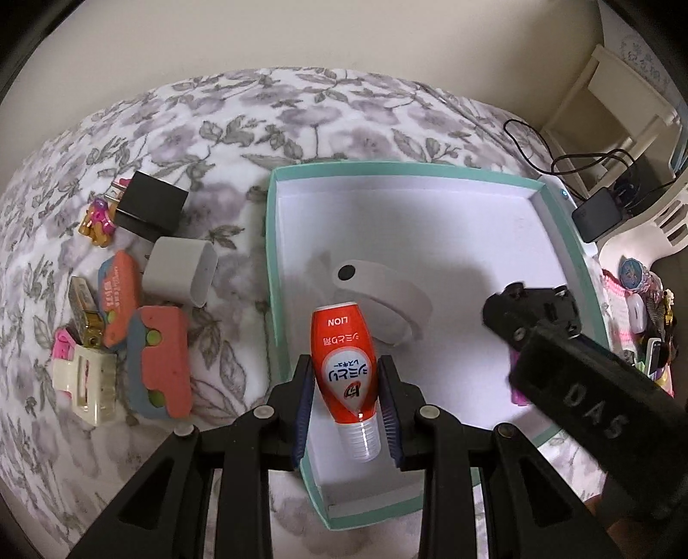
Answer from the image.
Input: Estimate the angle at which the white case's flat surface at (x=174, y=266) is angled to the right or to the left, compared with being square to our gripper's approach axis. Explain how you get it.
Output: Normal (right, down, forward): x=0.11, y=-0.36, z=-0.93
Fingers: x=-0.01, y=-0.20, z=0.98
Result: 6 degrees right
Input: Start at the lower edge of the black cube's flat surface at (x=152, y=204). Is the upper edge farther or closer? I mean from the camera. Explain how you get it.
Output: Normal (right, down, forward): x=0.75, y=-0.23, z=-0.62
Result: farther
